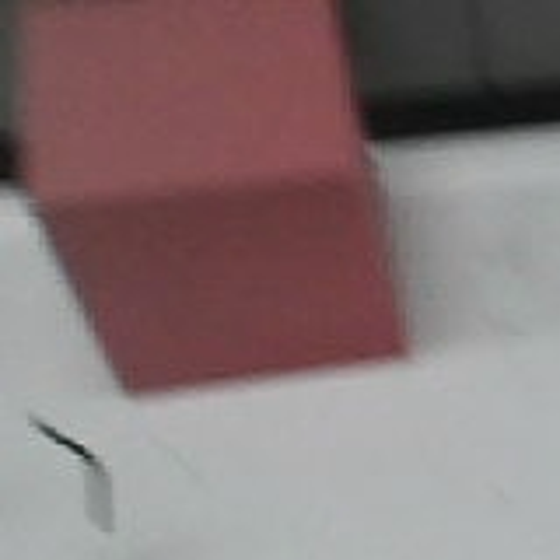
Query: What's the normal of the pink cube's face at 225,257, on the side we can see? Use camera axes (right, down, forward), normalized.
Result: (0.06, 0.73, -0.68)
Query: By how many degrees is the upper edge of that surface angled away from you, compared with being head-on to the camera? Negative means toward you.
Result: -47
